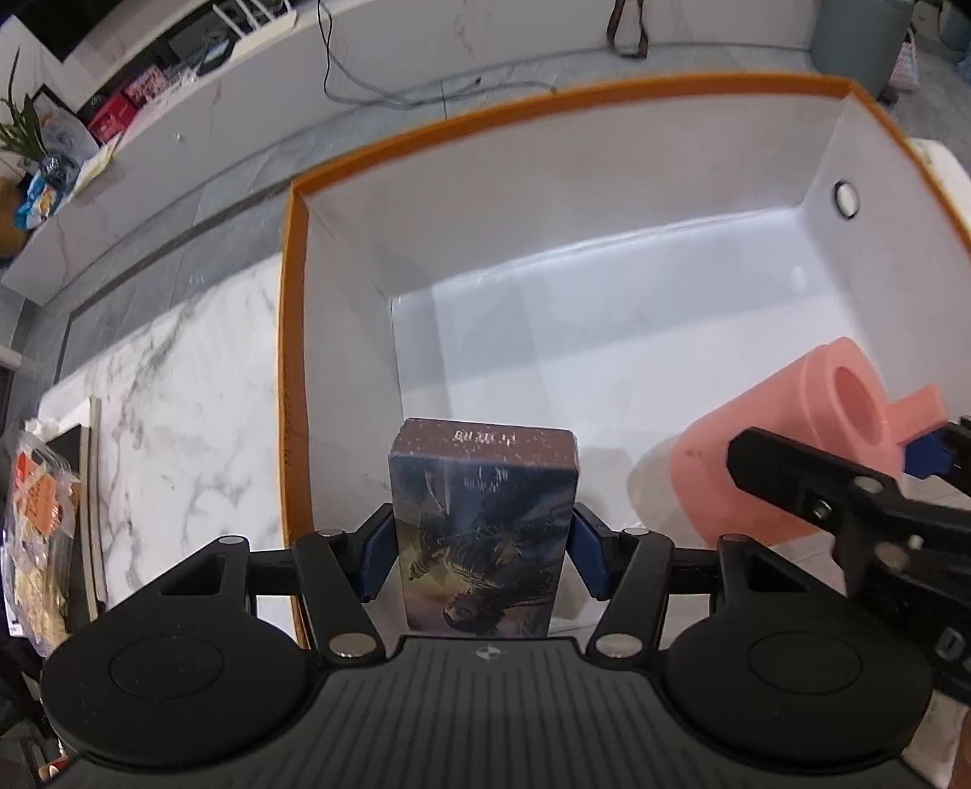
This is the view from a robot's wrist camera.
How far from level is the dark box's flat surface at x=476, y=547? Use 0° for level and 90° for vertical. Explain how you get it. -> Normal (right, down, forward): [-0.05, 0.30, -0.95]
Up: [-0.23, -0.30, -0.93]
Result: 37°
